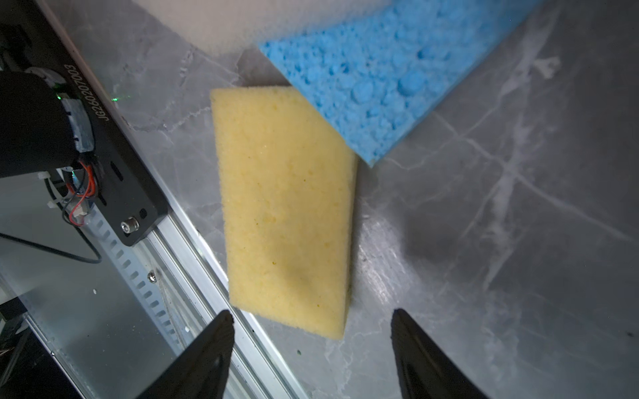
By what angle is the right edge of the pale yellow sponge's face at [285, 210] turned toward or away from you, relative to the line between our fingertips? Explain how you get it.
Normal (right, down, forward): x=-0.30, y=0.31, z=-0.90
Line between the fingertips: x=1.00, y=0.00, z=0.04
Result: 20 degrees toward

